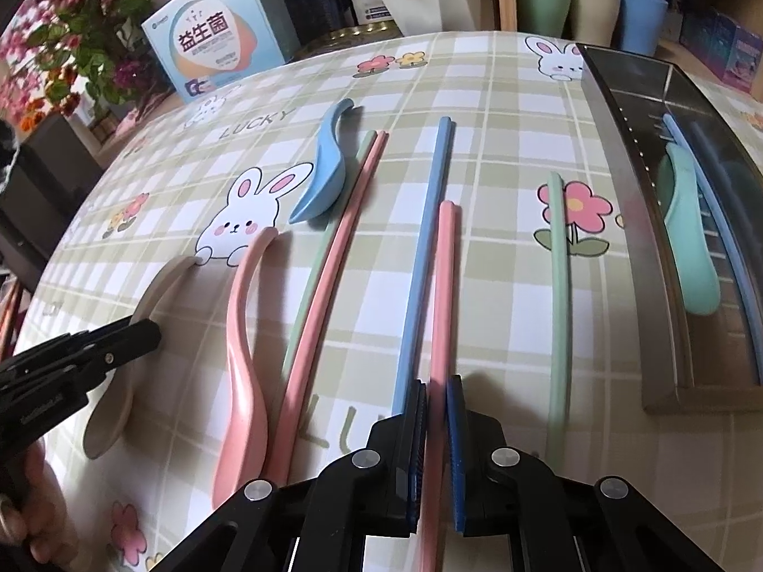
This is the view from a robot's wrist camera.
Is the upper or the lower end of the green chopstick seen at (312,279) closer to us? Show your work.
Ends: upper (372,130); lower (271,434)
Axis, lower to upper (right, down, forward): x=0.20, y=-0.86, z=0.47
Result: Lower.
